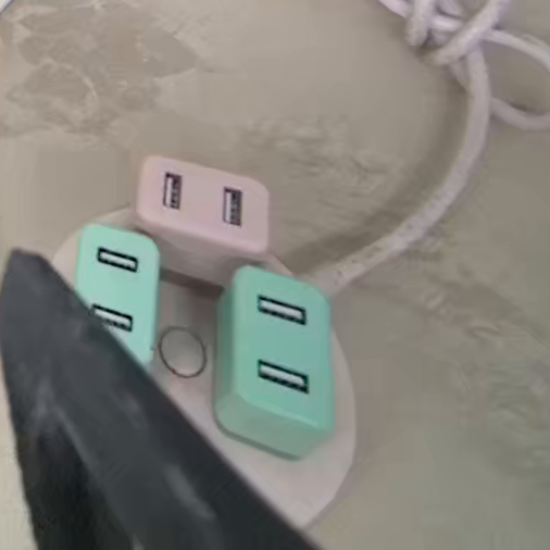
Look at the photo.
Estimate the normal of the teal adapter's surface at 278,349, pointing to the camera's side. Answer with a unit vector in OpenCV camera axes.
[0.18, -0.34, -0.92]
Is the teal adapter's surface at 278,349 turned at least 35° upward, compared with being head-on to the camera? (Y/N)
N
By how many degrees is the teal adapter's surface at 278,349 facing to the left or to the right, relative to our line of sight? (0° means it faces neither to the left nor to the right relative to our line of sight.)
right by 11°
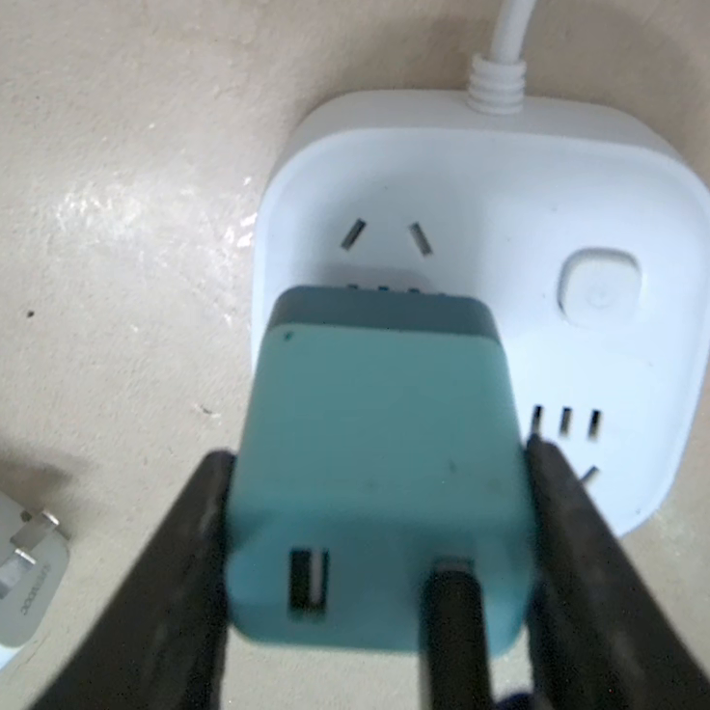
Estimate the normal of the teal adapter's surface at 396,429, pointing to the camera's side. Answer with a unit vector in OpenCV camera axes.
[0.02, -0.78, -0.62]
